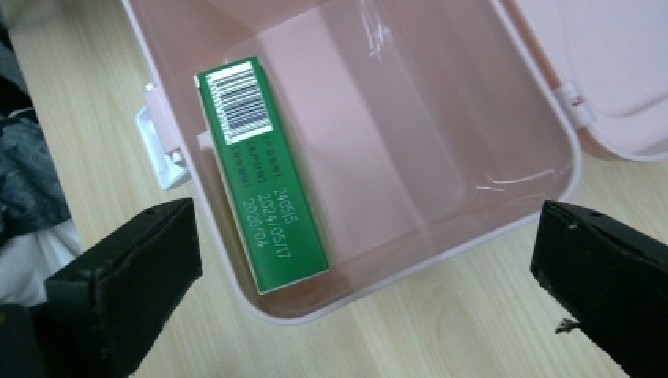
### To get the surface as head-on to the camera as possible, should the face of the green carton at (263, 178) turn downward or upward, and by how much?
turn it downward by 10 deg

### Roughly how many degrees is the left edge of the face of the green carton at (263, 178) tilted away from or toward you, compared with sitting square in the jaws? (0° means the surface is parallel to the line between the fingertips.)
away from me by 3 deg

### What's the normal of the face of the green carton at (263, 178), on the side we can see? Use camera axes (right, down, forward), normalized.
x=-0.04, y=-0.13, z=-0.99

